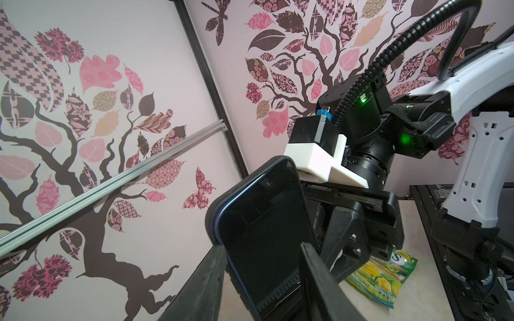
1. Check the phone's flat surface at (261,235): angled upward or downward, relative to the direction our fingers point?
Upward
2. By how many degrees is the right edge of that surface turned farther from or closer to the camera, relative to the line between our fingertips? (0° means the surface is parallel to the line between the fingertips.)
36° farther from the camera
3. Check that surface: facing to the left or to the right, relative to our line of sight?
To the right
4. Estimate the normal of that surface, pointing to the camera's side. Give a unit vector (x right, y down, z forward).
x=0.59, y=0.06, z=-0.81
